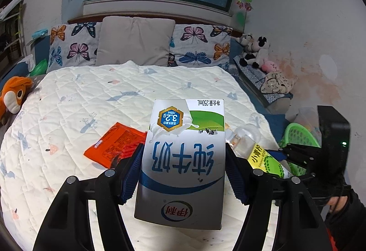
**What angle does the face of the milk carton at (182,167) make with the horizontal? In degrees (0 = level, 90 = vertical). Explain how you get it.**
Normal (right, down, forward): [-0.14, -0.43, -0.89]
Up: [0.18, -0.65, -0.74]
Result: 24°

